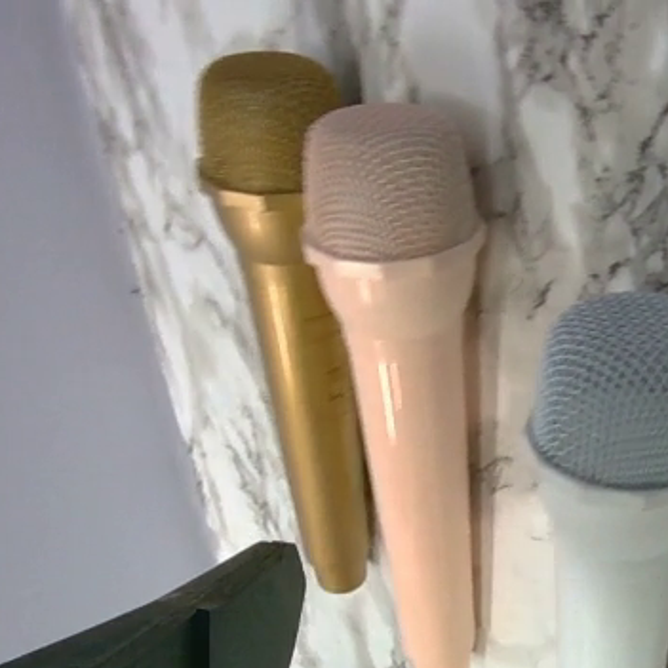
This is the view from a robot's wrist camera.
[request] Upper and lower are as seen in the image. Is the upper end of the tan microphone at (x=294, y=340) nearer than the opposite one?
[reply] yep
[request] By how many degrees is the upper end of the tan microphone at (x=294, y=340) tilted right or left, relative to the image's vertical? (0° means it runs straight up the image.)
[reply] 13 deg left
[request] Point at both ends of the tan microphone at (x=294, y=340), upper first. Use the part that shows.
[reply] (x=226, y=54) and (x=354, y=589)
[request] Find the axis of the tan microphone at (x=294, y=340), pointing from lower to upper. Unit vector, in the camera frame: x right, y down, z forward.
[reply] (-0.13, -0.79, -0.59)
